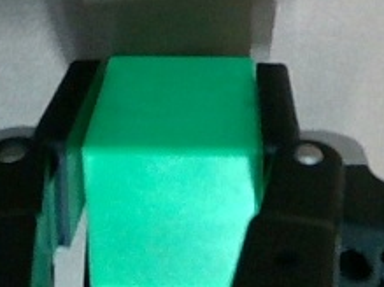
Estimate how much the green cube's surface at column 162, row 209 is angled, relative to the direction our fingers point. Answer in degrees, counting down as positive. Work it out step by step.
Normal (right, down, forward): x=-0.02, y=0.56, z=-0.83
Fingers: x=0.04, y=-0.45, z=0.89
Result: 7

